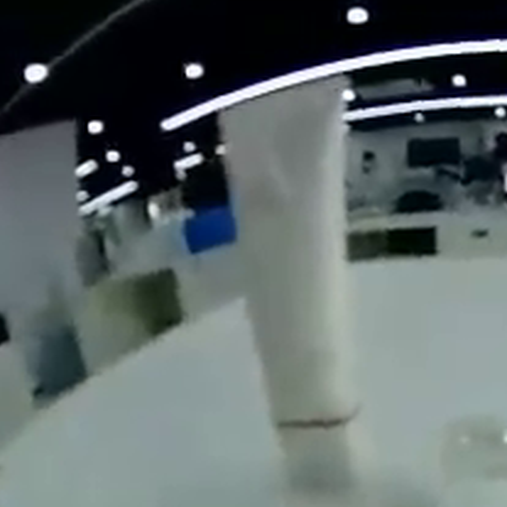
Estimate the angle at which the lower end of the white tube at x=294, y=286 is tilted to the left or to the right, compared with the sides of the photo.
Right by 7°.
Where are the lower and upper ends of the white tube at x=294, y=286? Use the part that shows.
x=330, y=488 and x=279, y=87
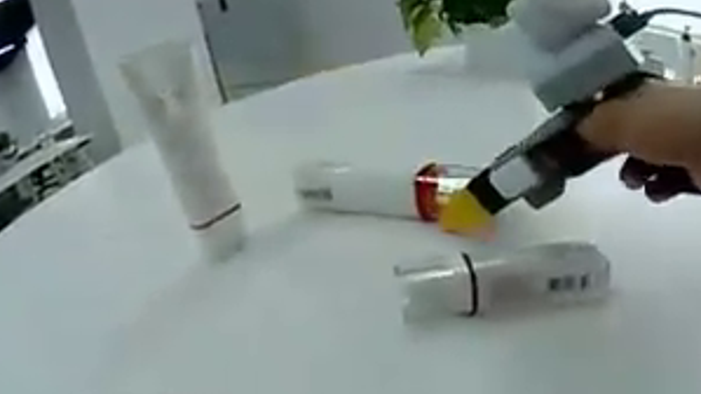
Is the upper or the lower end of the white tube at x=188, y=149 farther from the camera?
Lower.
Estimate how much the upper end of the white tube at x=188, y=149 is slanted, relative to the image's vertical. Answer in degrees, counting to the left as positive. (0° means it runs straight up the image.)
22
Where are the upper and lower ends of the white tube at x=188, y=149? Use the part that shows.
x=149, y=47 and x=231, y=254
